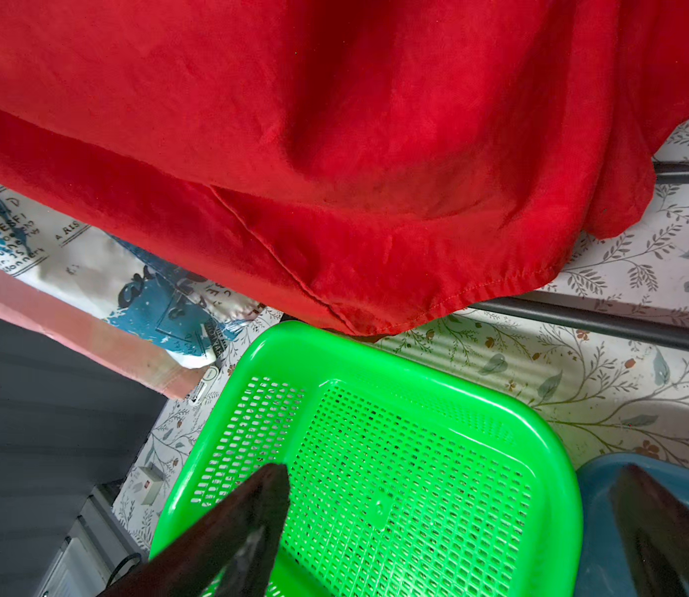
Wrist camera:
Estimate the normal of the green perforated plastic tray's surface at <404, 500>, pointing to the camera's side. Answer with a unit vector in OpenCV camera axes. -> (-0.64, -0.39, -0.66)
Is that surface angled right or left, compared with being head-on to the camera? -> Left
